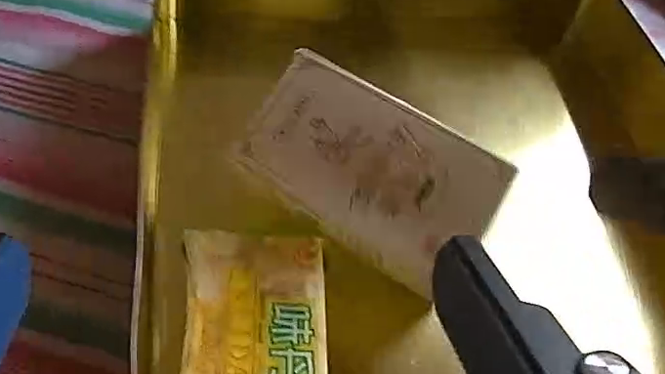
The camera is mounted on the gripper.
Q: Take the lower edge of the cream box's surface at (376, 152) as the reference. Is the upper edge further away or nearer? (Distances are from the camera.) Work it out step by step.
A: Normal (right, down, forward): [-0.15, -0.23, -0.96]
Result: further away
